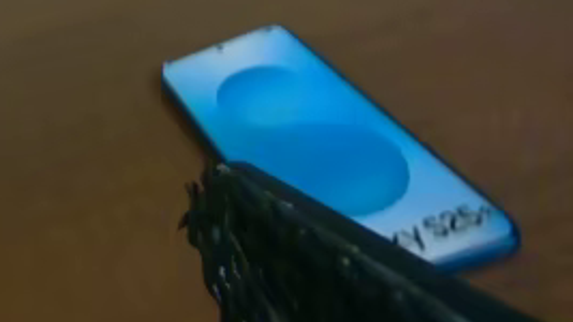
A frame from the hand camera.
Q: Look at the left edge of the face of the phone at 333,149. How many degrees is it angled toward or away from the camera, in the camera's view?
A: away from the camera by 5 degrees
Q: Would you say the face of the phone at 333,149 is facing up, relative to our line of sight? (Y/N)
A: Y
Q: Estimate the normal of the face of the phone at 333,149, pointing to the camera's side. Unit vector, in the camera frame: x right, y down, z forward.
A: [-0.09, -0.68, -0.73]
